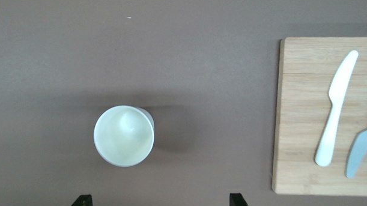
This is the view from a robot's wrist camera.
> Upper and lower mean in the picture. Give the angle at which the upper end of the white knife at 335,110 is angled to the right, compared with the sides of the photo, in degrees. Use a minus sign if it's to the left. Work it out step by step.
Ends: upper 349,50; lower 321,166
Result: 13
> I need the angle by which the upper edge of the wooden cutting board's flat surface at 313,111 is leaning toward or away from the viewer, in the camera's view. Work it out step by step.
Normal (right, down, forward): x=0.00, y=0.08, z=-1.00
Result: Toward by 8°
